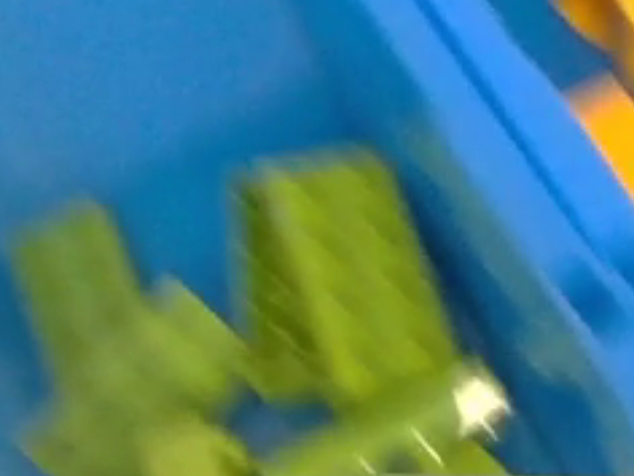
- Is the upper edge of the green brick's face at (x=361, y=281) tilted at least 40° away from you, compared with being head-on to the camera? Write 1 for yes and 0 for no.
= 0
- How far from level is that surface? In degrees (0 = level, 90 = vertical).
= 14°
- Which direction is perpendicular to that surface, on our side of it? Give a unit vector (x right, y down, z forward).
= (-0.01, -0.45, -0.89)
